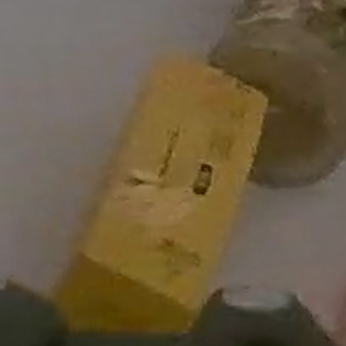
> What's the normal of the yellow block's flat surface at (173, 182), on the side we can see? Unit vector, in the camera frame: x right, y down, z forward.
x=0.37, y=-0.59, z=-0.72
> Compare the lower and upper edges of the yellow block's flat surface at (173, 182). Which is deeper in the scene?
Upper
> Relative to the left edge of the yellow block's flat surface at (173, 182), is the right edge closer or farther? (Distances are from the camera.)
Farther
